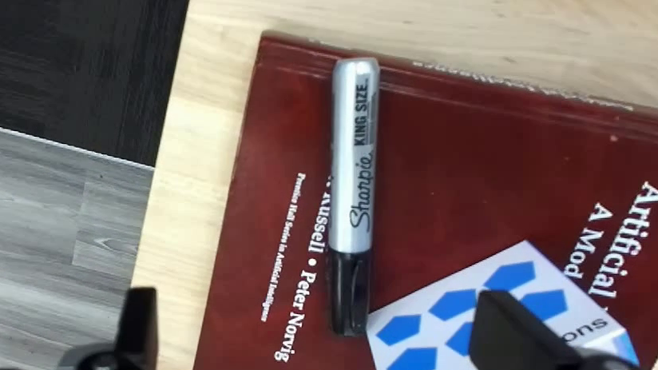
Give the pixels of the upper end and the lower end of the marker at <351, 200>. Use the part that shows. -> <356, 58> and <346, 335>
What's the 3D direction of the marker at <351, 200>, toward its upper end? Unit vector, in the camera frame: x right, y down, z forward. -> [0.01, -0.96, -0.29]
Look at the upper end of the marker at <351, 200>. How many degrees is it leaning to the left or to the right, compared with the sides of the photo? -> 2° right
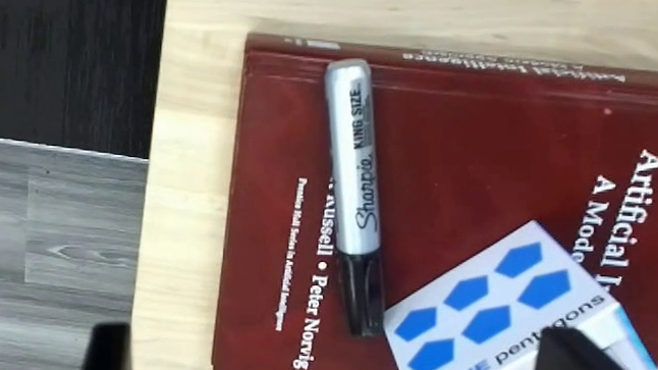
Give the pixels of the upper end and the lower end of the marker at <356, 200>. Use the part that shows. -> <346, 59> and <365, 337>
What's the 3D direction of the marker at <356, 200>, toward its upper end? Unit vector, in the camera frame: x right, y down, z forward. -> [-0.09, -0.93, -0.36]
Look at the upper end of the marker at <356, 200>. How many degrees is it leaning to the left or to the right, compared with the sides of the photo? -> 4° left
